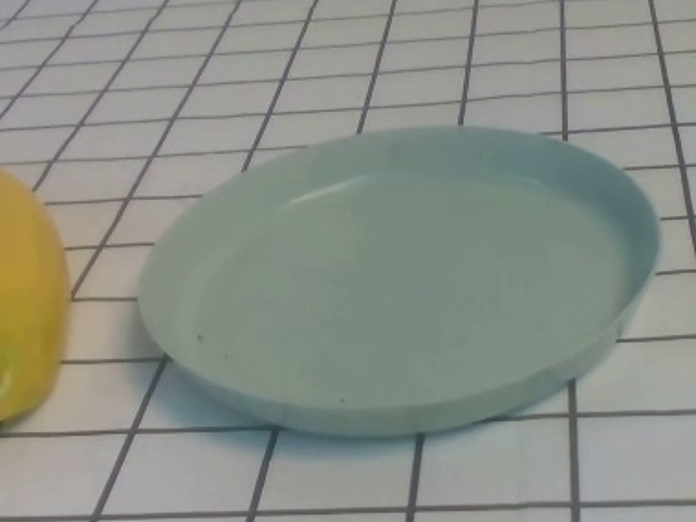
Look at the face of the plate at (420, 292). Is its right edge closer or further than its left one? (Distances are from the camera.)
Closer.
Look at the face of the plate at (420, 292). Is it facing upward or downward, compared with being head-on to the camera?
Up.
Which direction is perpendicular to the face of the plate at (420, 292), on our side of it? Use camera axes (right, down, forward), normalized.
[-0.14, -0.84, -0.53]
